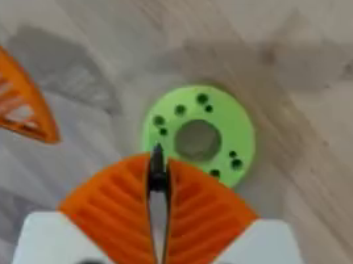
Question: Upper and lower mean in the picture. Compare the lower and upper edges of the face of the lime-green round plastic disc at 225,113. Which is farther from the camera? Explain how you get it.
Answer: Normal (right, down, forward): (-0.06, 0.19, -0.98)
Result: Lower.

